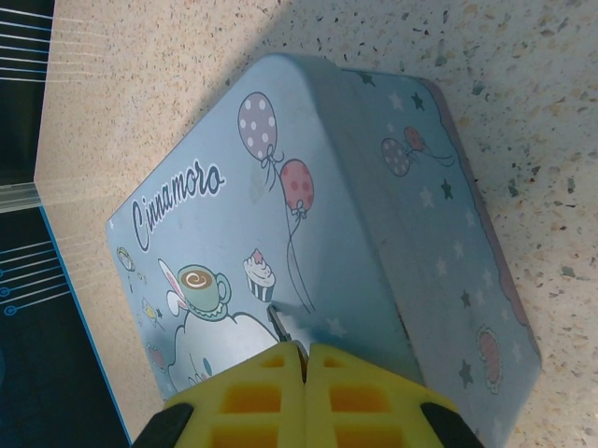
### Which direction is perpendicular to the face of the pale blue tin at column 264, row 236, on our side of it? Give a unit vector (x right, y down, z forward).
x=-0.70, y=0.21, z=-0.69

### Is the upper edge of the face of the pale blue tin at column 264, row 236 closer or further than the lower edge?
Closer.

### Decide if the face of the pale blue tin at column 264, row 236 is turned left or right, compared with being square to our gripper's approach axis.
Left.

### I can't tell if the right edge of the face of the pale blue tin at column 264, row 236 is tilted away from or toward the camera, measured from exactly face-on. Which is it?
Toward the camera.

